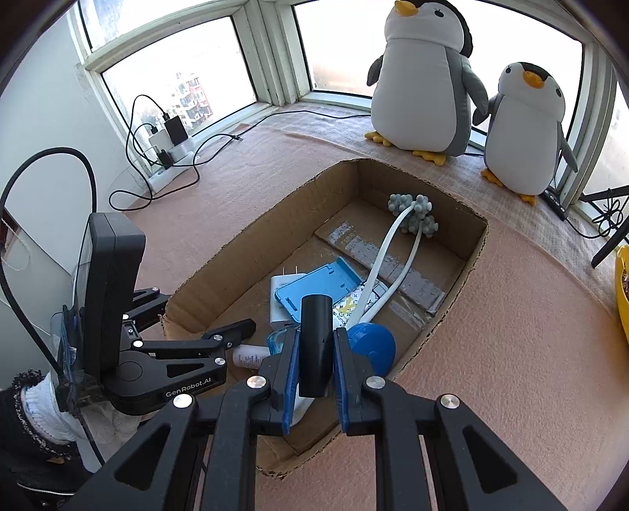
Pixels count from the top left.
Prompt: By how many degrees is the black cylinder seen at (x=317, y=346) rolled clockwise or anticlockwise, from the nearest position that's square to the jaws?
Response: 4° clockwise

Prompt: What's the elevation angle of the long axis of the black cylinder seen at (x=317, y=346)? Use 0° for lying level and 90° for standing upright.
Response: 11°

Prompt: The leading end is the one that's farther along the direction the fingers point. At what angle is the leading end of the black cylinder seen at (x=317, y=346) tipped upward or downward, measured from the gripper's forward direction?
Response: 55° up

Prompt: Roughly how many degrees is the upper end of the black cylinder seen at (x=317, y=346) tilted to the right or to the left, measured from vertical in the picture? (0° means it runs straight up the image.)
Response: 3° right

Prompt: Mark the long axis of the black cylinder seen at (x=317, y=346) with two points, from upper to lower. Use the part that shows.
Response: (x=320, y=294) and (x=314, y=398)

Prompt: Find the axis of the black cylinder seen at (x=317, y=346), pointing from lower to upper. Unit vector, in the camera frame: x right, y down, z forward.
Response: [0.06, -0.91, 0.41]

